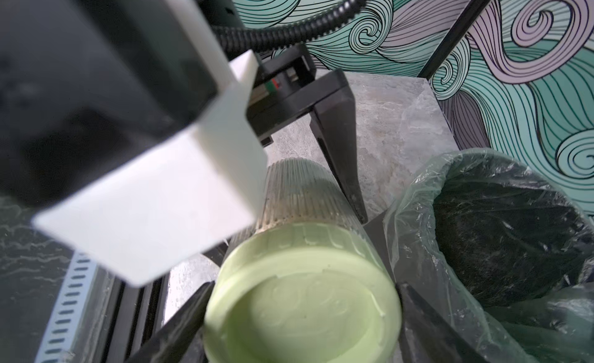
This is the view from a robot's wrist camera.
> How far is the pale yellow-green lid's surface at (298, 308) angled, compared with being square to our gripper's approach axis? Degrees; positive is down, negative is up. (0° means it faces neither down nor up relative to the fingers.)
-6
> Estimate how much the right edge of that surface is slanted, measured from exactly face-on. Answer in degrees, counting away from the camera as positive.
7
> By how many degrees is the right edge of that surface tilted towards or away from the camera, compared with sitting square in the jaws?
away by 6 deg
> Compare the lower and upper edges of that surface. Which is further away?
lower
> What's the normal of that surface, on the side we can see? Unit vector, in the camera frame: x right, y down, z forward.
x=0.07, y=0.38, z=-0.92
